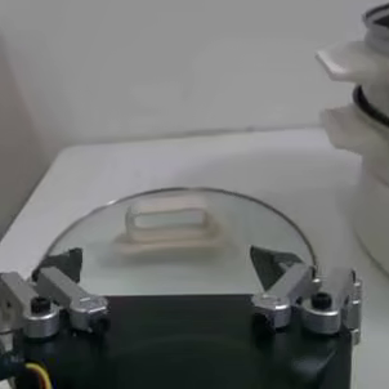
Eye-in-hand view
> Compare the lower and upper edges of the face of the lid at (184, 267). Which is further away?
Upper
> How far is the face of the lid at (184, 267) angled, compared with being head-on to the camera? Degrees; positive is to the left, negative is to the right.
7
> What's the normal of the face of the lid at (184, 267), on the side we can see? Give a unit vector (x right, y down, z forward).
(-0.07, -0.86, -0.51)
